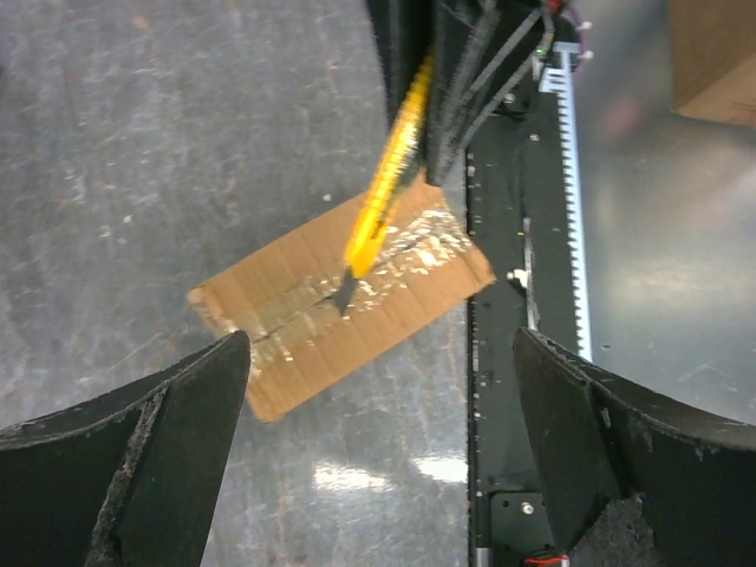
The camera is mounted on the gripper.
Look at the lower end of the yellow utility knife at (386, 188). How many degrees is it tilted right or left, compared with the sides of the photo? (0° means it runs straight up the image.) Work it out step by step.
Ends: lower (341, 313); upper (437, 51)
Result: 20° left.
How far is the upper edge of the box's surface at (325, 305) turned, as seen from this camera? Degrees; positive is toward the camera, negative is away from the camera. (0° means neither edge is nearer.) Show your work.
Normal (right, down, forward): x=0.11, y=-0.18, z=-0.98
Result: -7
